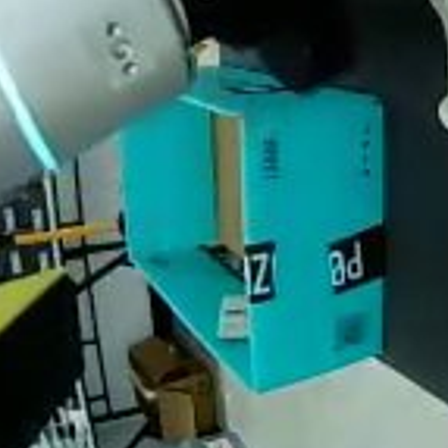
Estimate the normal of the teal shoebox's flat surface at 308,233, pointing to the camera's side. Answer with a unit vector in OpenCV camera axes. x=0.44, y=0.27, z=-0.86
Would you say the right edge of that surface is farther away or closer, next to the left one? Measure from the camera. Farther away
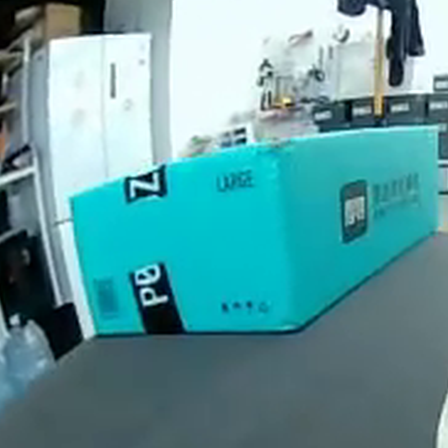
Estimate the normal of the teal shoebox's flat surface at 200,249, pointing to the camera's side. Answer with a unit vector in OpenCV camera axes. x=-0.60, y=0.23, z=-0.76
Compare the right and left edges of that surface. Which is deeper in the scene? Left
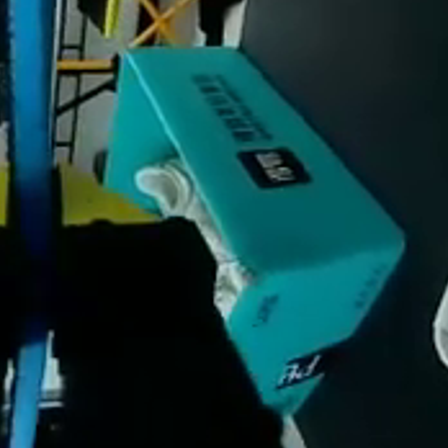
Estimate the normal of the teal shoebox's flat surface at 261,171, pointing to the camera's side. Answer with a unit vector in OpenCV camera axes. x=0.22, y=-0.74, z=-0.63
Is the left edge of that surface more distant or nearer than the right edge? Nearer
